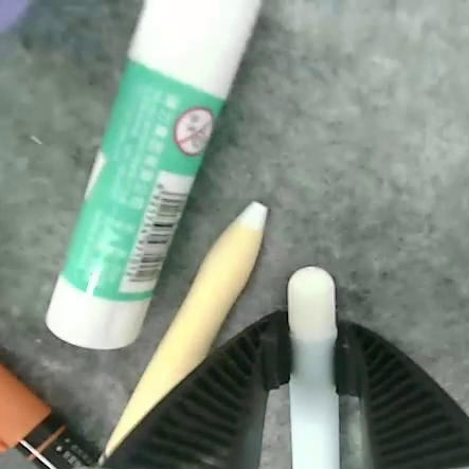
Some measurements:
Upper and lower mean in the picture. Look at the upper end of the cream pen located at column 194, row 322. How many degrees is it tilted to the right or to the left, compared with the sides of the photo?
31° to the right
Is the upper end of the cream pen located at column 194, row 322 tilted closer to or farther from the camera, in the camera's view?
closer to the camera
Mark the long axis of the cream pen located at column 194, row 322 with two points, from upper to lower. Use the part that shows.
column 265, row 206 and column 111, row 458
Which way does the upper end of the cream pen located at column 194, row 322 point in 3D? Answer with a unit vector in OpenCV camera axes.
x=0.50, y=-0.85, z=-0.15
